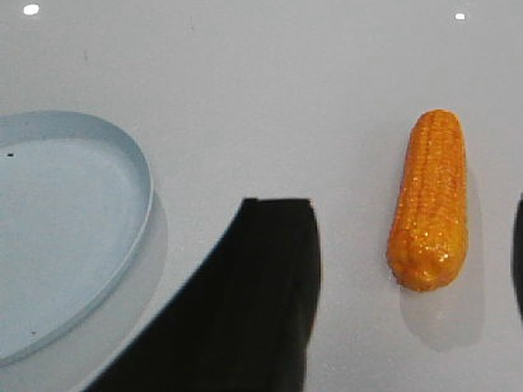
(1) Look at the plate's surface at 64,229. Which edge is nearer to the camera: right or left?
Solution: The right edge
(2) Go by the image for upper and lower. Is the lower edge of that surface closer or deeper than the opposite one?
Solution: Closer
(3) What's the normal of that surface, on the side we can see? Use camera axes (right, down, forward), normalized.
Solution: (-0.13, -0.59, -0.79)
